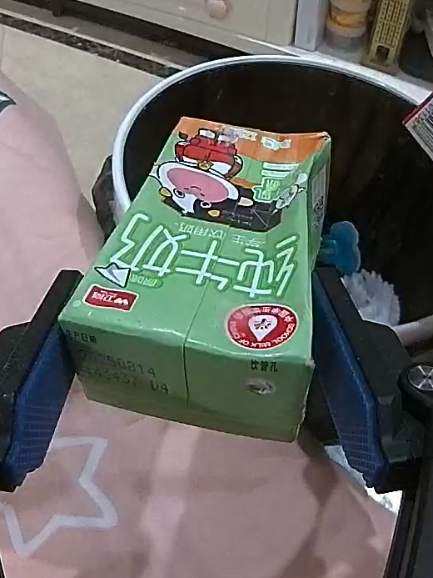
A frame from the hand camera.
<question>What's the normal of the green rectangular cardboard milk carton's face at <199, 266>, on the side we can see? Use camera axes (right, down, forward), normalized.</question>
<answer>x=0.03, y=-0.68, z=-0.73</answer>
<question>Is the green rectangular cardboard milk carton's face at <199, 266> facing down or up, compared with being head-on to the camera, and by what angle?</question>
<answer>46° up.</answer>
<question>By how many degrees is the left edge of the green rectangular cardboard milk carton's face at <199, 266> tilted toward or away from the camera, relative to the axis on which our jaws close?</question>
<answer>1° away.</answer>
